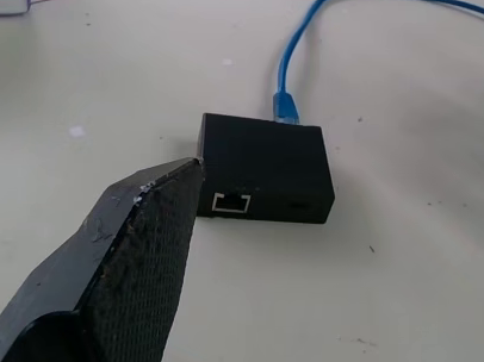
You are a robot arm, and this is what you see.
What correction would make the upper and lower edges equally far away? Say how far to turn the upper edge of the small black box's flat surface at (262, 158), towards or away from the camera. Turn it towards the camera by 43°
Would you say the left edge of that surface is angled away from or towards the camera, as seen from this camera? Towards the camera
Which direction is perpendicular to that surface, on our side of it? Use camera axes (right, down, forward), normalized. (0.18, -0.64, -0.75)
